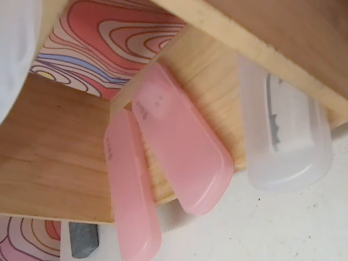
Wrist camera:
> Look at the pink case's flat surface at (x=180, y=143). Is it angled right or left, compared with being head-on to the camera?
Left
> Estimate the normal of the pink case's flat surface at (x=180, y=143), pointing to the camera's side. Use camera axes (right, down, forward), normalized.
(-0.79, -0.21, -0.57)
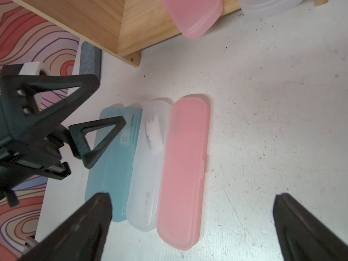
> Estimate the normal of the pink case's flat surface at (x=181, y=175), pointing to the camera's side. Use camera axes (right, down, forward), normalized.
(-0.64, -0.14, -0.75)
